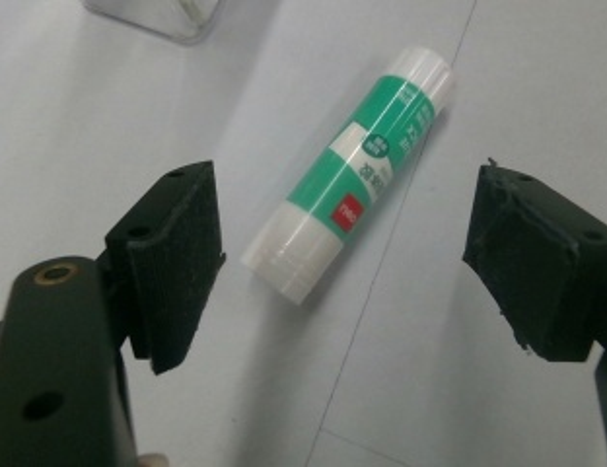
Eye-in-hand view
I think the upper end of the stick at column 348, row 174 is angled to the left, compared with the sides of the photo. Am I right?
no
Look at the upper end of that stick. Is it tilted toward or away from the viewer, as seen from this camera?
away from the viewer
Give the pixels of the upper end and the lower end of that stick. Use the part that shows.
column 437, row 54 and column 268, row 285
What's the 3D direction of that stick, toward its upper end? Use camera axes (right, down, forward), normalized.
[0.59, -0.80, 0.11]
